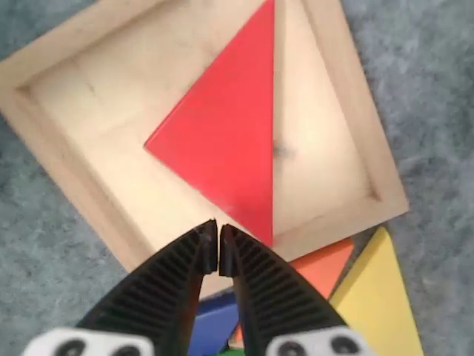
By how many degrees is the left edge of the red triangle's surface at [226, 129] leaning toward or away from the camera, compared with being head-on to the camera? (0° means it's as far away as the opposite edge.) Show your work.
Normal (right, down, forward): x=-0.02, y=0.40, z=-0.92
Result: 3° away
